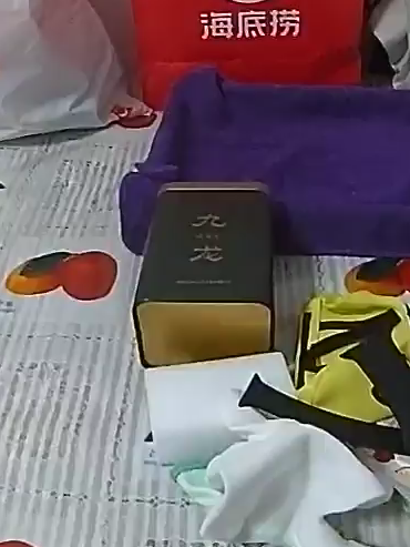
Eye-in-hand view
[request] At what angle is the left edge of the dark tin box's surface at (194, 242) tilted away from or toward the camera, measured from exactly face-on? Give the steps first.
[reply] Normal (right, down, forward): x=-0.05, y=-0.75, z=-0.66
Result: away by 5 degrees
